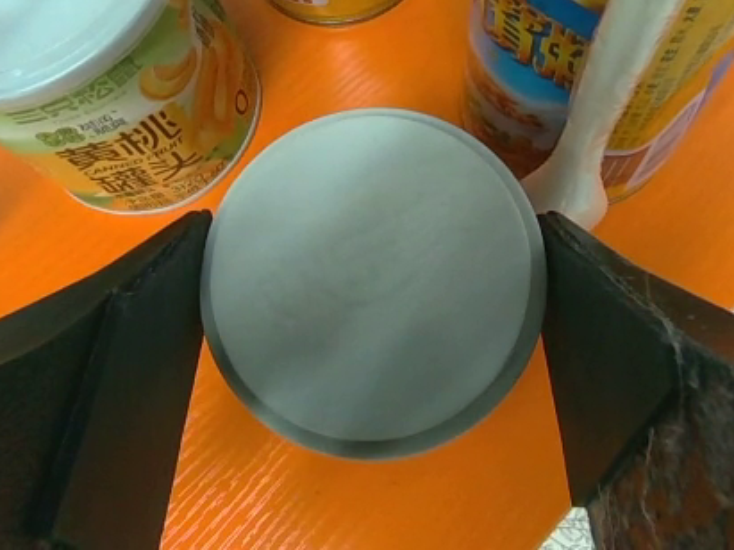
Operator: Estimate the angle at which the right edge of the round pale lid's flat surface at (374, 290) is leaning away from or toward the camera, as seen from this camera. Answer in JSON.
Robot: {"direction": "toward", "degrees": 6}
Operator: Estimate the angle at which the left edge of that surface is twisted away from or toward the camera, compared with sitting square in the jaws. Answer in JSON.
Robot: {"direction": "away", "degrees": 5}
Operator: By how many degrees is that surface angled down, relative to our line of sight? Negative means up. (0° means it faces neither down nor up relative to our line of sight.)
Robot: -6
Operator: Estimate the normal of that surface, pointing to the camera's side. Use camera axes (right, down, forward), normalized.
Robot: x=-0.11, y=-0.12, z=-0.99
